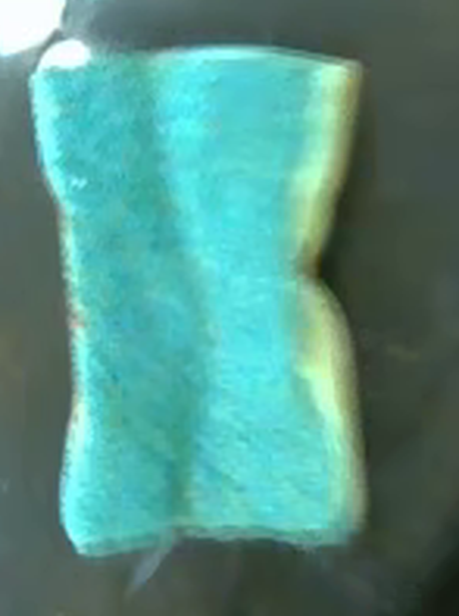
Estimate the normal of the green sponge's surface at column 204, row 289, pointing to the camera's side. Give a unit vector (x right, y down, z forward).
x=-0.04, y=0.13, z=-0.99
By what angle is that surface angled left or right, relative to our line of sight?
4 deg left.
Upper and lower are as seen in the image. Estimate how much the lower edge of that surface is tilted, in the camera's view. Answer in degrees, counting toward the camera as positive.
-6
